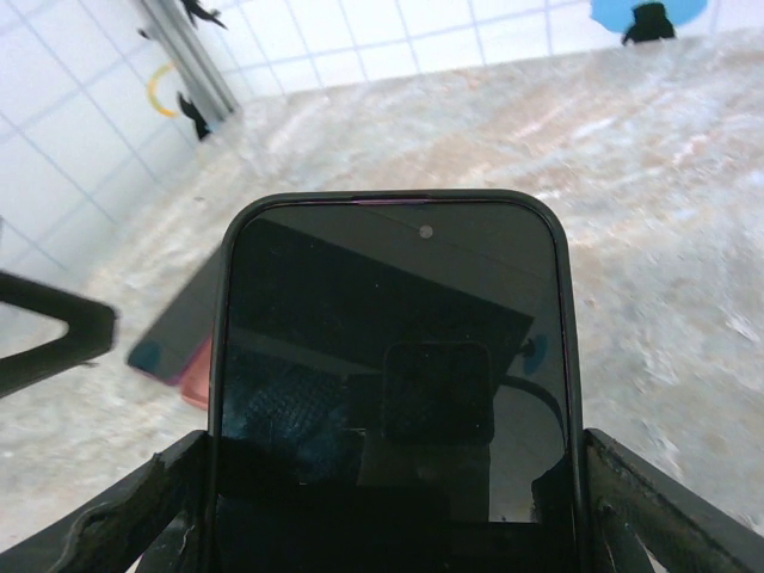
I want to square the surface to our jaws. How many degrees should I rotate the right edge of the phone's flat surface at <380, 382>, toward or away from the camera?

Turn it 4 degrees away from the camera

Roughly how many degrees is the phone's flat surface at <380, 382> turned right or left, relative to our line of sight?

6 degrees left

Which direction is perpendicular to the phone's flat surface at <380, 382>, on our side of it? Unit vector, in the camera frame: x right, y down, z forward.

[-0.09, -0.22, -0.97]

